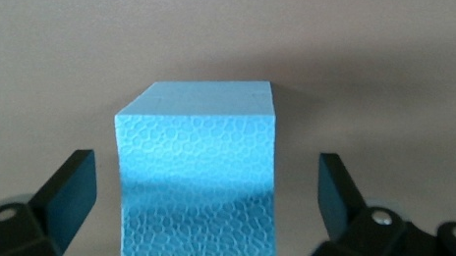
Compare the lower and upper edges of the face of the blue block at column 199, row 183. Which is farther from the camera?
lower
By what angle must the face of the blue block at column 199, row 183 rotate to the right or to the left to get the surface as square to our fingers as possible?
turn it 2 degrees right
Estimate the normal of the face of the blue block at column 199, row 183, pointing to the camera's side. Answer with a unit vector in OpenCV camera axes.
(-0.05, 0.27, -0.96)
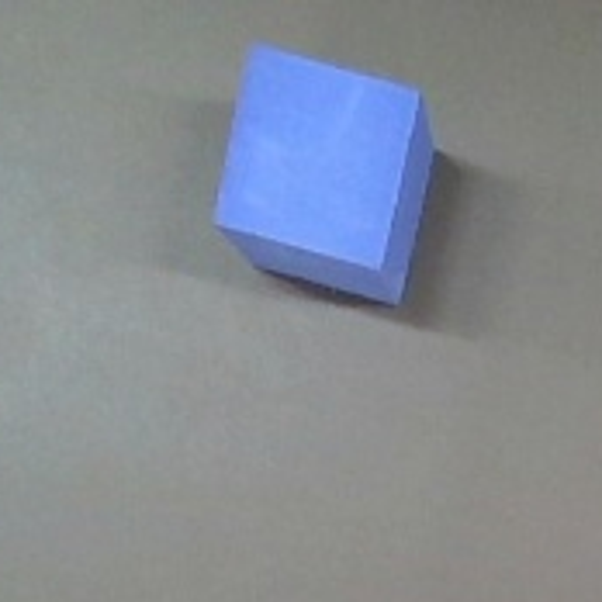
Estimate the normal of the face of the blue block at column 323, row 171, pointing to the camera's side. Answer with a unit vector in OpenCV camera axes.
(-0.18, -0.18, -0.97)
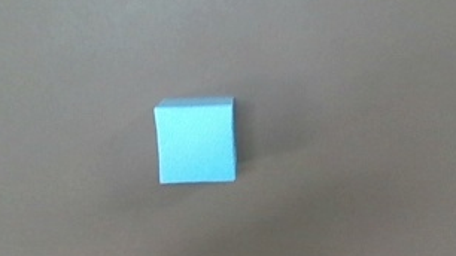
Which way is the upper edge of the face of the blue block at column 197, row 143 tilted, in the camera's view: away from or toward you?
toward
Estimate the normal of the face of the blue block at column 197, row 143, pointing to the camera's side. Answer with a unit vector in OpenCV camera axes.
(0.02, 0.15, -0.99)
